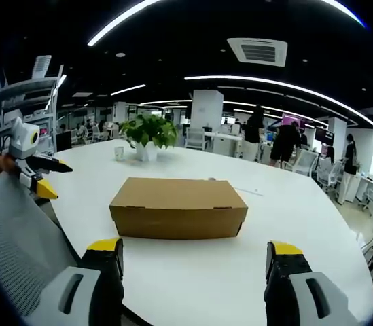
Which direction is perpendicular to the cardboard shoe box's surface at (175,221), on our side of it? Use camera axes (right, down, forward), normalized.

[0.06, 0.31, -0.95]

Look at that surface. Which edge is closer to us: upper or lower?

upper

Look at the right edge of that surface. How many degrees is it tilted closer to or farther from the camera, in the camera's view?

0 deg

